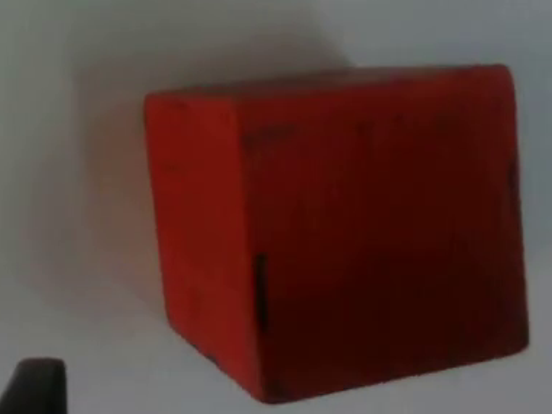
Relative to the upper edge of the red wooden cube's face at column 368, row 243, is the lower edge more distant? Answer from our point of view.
Yes
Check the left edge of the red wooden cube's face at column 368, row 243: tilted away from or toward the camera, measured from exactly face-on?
Toward the camera
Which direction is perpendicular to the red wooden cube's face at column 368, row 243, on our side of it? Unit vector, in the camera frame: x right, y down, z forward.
(0.38, 0.11, -0.92)
